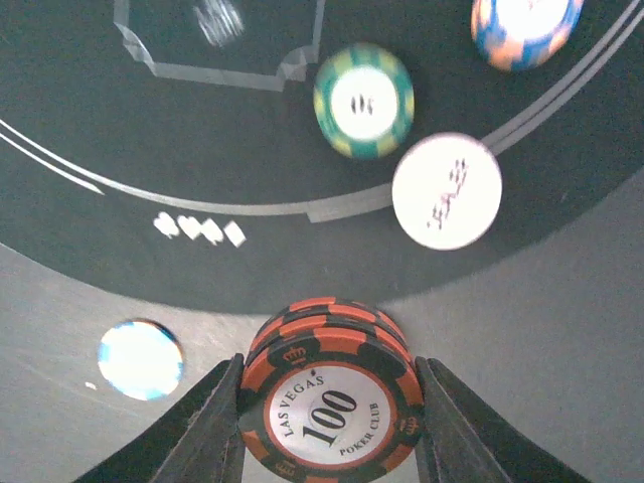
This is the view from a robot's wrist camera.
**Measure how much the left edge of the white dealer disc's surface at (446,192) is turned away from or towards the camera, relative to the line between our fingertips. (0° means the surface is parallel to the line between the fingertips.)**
3° away

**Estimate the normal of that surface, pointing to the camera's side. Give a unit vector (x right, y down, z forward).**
(-0.06, 0.15, -0.99)

